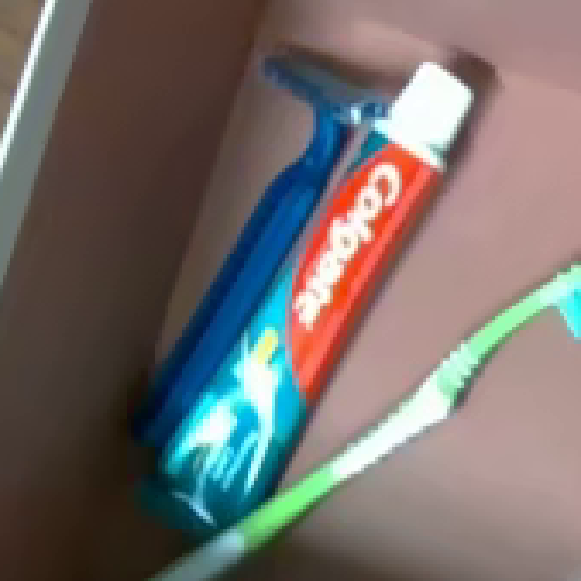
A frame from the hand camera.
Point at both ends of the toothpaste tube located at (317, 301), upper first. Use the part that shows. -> (453, 75) and (183, 527)
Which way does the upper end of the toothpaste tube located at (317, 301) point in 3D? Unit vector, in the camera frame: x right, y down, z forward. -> (0.51, -0.85, -0.12)
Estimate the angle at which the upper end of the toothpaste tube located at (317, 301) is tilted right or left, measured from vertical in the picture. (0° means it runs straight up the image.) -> 31° right
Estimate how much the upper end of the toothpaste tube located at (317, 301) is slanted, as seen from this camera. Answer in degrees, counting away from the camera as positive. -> -7
